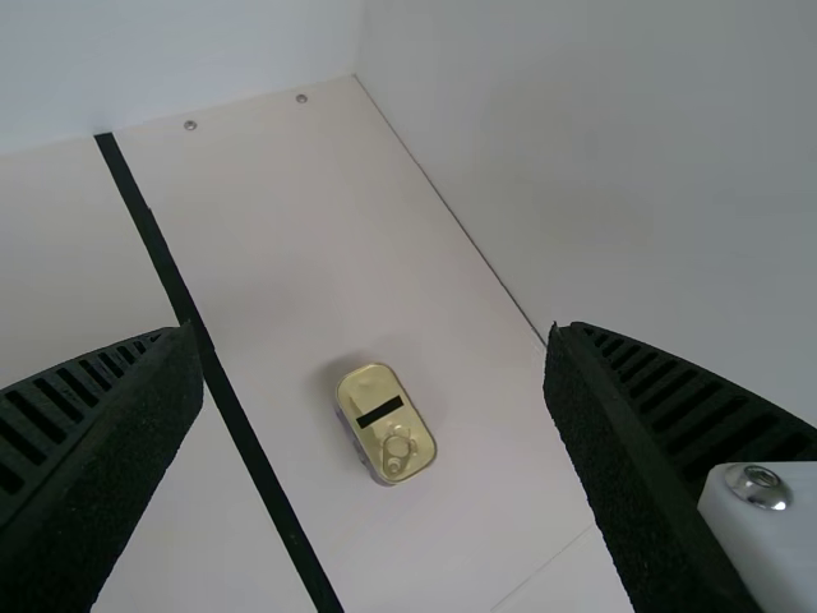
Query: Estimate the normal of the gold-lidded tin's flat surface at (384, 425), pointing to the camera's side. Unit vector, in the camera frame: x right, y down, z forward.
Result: (0.17, -0.42, -0.89)
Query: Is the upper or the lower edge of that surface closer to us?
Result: Lower
